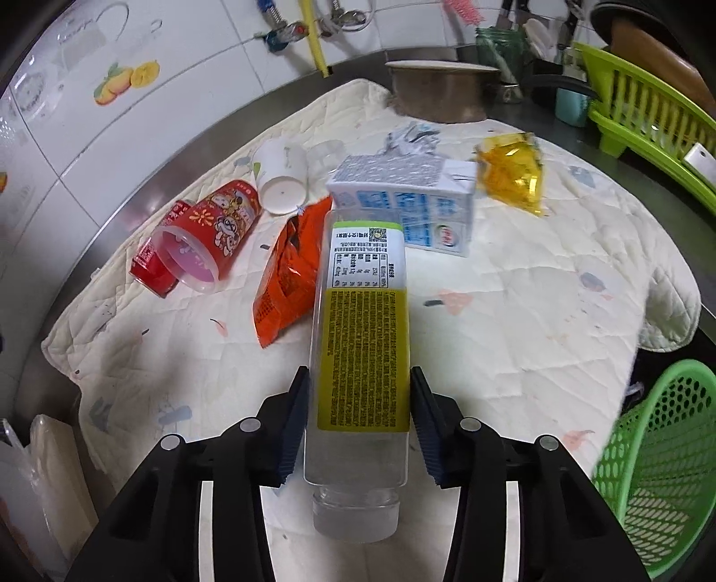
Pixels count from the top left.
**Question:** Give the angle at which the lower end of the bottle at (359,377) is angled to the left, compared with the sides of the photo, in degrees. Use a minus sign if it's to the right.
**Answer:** 1

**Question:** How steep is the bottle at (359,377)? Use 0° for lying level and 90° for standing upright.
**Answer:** 11°

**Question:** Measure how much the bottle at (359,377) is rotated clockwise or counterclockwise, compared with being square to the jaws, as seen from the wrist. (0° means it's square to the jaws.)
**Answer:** 1° CW

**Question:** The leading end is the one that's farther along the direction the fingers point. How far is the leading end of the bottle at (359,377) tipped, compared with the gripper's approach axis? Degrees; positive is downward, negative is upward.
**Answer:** -54

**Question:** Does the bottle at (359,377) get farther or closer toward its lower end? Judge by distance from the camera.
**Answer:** Closer

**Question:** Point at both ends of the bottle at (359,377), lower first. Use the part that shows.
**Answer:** (355,542) and (362,209)

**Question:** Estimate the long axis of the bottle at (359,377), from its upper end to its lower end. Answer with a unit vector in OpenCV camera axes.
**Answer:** [-0.02, 0.91, -0.41]

